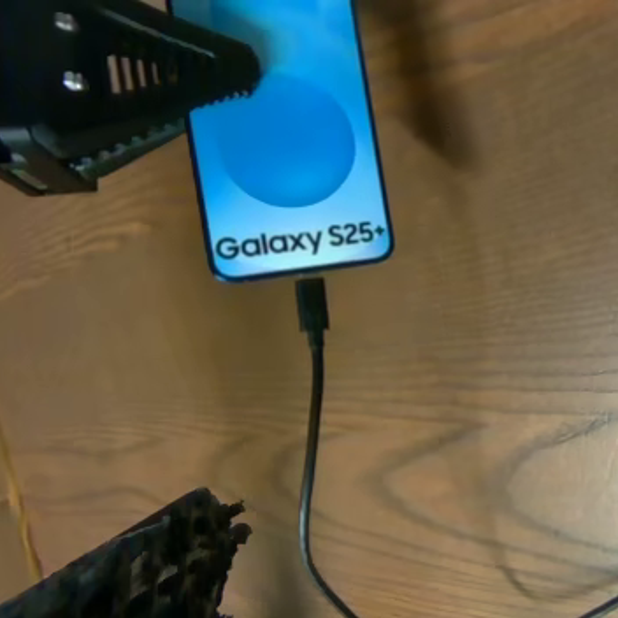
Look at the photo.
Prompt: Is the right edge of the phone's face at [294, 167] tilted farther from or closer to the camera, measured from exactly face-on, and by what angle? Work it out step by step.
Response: Normal (right, down, forward): [-0.12, -0.06, -0.99]
Result: 8 degrees closer

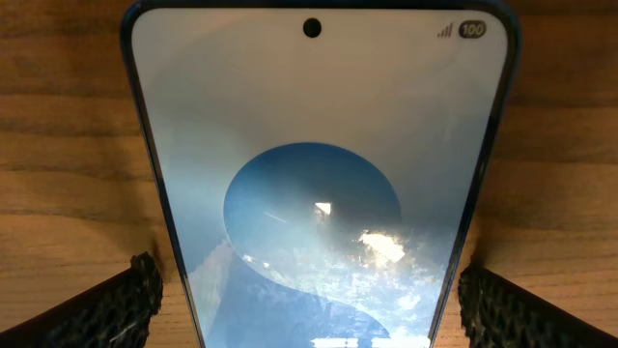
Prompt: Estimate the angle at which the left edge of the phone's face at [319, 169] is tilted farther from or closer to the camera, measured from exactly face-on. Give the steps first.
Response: Normal (right, down, forward): [-0.05, 0.45, -0.89]
Result: 2 degrees farther

